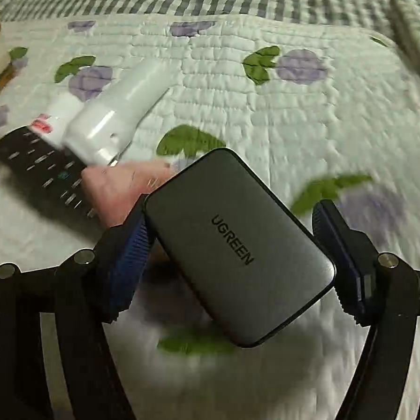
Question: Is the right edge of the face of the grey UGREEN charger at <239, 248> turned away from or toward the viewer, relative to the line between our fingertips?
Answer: Toward.

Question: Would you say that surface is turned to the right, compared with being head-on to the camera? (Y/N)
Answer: N

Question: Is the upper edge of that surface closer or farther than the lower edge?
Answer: Farther.

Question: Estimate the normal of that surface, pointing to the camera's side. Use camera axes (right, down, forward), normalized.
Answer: x=-0.27, y=-0.30, z=-0.92

